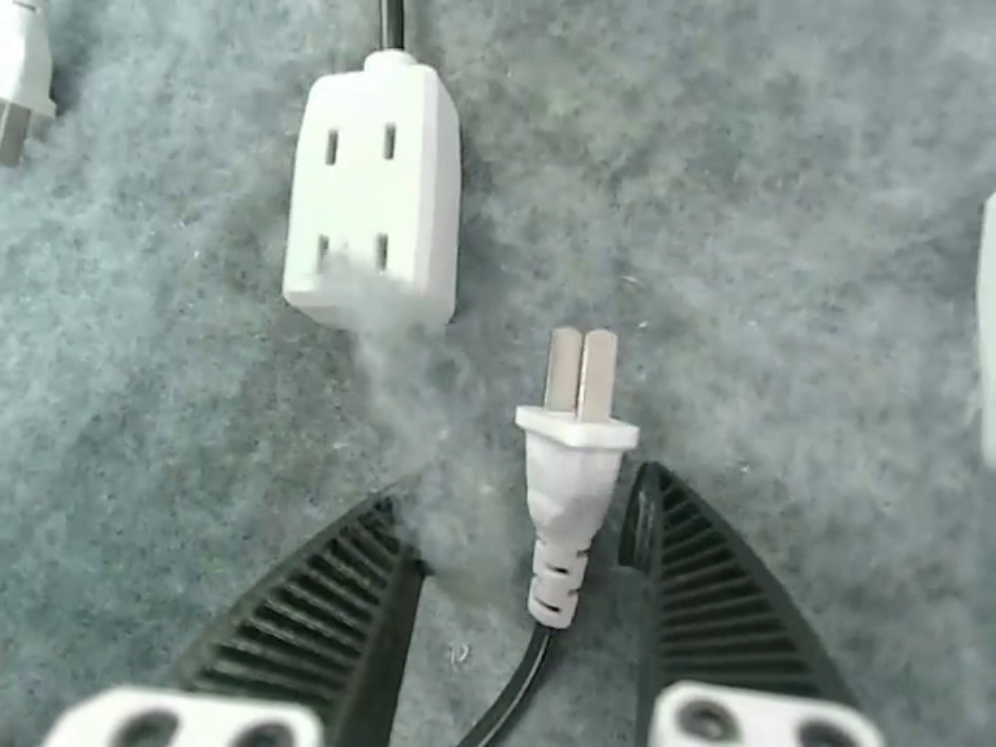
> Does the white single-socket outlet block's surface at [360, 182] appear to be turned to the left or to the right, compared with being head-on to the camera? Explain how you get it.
Normal (right, down, forward): (-0.25, -0.22, -0.94)
Result: To the left.
